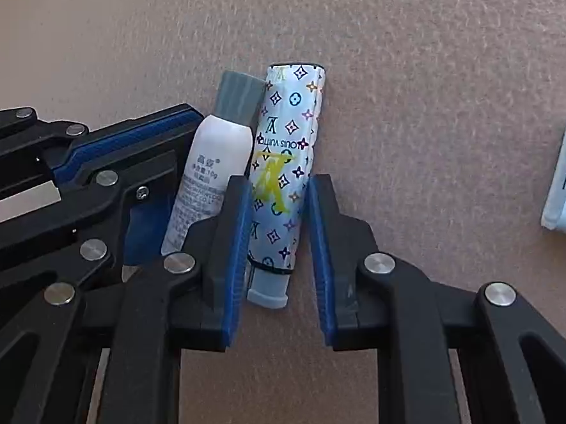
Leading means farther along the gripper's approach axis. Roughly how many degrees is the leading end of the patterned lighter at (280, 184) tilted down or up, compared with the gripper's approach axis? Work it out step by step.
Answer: Ends: upper (294, 61); lower (264, 307)
Axis, lower to upper (right, down, forward): x=0.12, y=-0.98, z=-0.17
Fingers: x=-0.01, y=-0.55, z=0.84
Result: 67 degrees up
